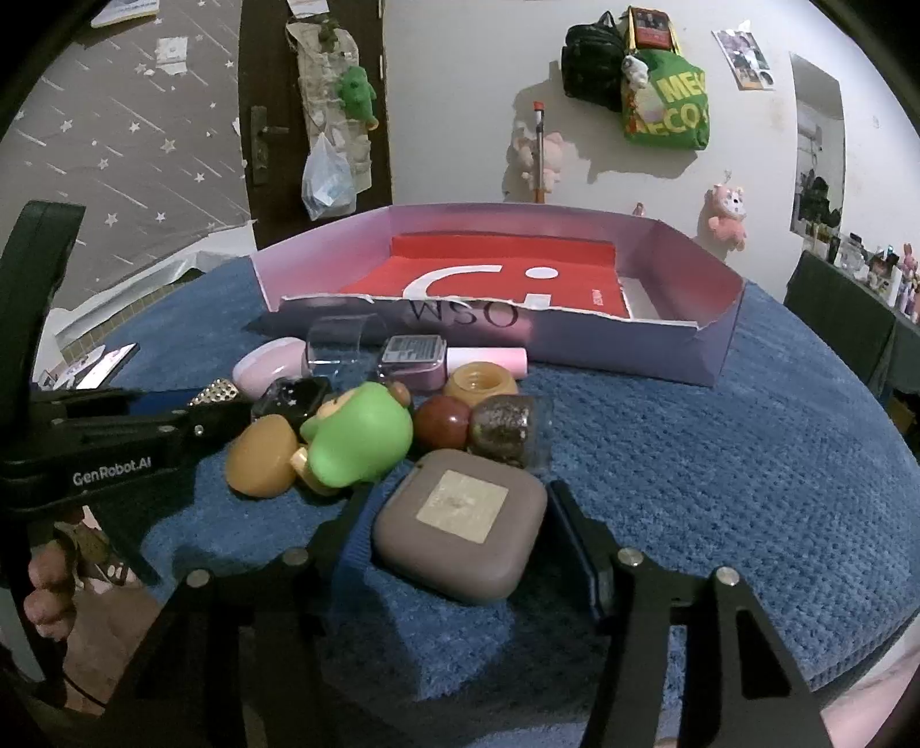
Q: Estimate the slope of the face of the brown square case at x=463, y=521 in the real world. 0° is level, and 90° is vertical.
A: 2 deg
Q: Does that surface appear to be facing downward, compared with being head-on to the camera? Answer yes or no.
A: no
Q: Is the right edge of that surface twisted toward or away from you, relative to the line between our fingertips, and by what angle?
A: 2 deg toward me
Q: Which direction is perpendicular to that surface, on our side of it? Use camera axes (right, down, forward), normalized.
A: (-0.03, -0.81, -0.59)
